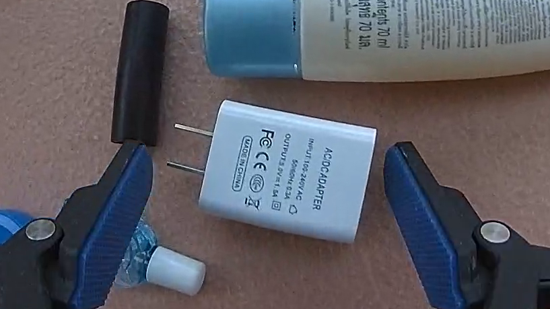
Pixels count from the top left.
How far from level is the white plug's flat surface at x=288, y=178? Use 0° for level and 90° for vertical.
1°.
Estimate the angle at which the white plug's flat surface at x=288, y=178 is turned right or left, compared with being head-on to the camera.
6° left.
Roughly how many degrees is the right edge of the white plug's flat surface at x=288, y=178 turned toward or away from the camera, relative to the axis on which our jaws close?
10° toward the camera.
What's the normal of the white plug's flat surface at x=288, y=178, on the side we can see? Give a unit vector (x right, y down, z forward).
x=-0.14, y=-0.02, z=-0.99
